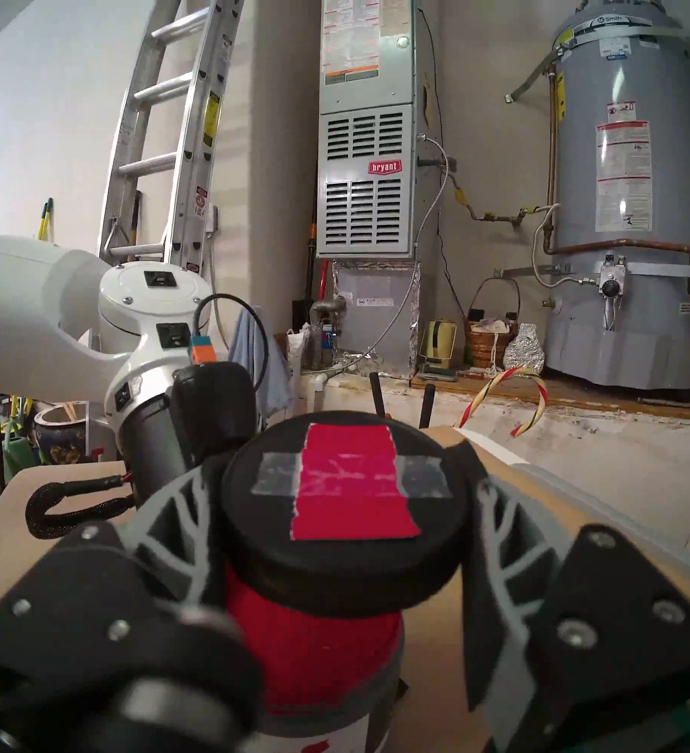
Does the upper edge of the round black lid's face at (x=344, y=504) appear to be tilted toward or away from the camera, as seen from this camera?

Away.

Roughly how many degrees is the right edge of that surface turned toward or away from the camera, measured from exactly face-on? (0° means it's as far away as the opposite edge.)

Away by 2°.

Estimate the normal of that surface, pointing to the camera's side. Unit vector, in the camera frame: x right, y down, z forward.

x=0.03, y=-0.88, z=-0.48

